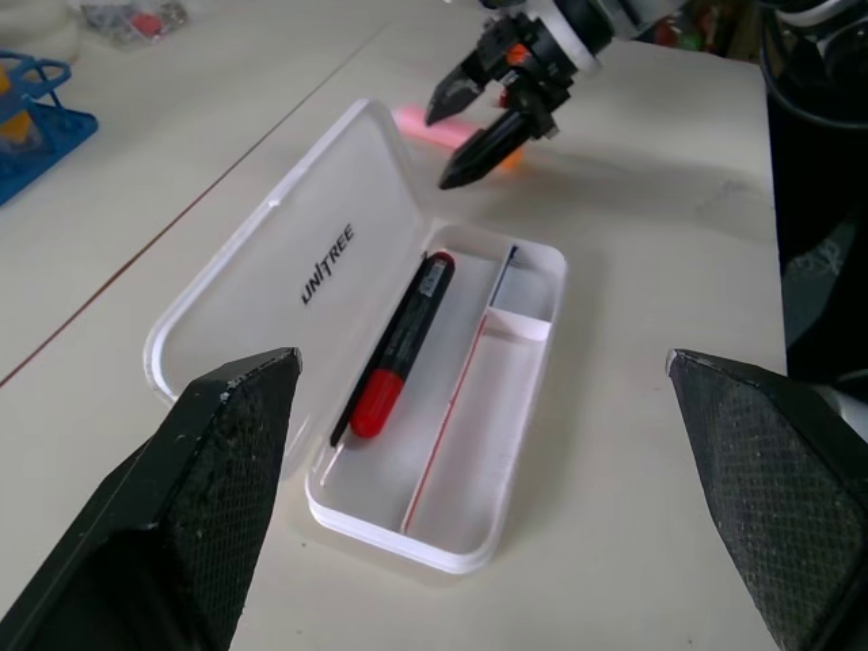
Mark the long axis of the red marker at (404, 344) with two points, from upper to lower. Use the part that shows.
(448, 254) and (359, 436)
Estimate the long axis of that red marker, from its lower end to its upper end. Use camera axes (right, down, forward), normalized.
[0.33, -0.73, 0.59]
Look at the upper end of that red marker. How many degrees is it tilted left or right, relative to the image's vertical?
Right by 26 degrees.
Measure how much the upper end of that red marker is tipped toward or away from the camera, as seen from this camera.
Away from the camera by 34 degrees.
